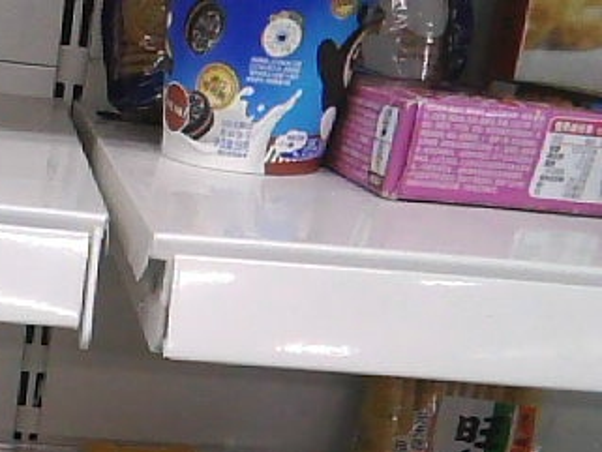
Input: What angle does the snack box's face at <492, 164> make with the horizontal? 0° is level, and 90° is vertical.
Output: 88°
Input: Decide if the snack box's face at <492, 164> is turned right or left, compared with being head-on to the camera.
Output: Right
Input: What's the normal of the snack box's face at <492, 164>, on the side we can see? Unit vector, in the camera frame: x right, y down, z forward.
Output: [0.27, 0.19, -0.94]
